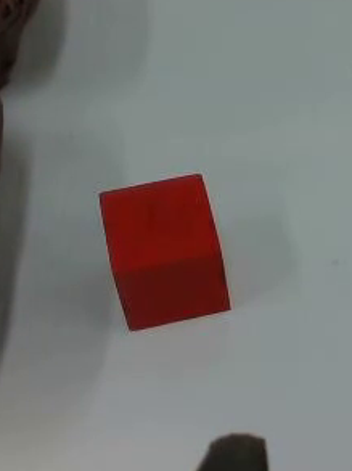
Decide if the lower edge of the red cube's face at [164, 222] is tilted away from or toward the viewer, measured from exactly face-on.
Toward

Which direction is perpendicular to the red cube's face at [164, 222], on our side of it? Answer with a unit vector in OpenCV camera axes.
(-0.12, -0.62, -0.77)

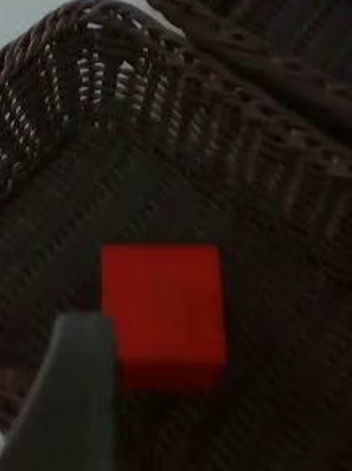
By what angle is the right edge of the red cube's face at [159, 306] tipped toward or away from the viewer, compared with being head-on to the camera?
Away by 2 degrees

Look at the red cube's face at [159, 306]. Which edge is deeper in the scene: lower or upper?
Upper

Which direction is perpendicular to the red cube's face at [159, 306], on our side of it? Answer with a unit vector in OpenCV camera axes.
(0.05, -0.42, -0.91)

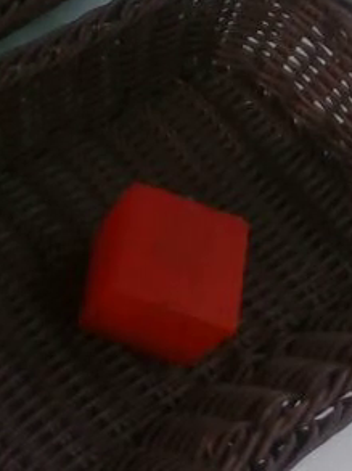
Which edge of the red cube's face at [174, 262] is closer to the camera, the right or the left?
Left

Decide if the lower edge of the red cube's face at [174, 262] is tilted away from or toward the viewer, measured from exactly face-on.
Toward

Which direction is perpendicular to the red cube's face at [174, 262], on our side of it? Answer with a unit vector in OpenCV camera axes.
(0.35, -0.40, -0.85)

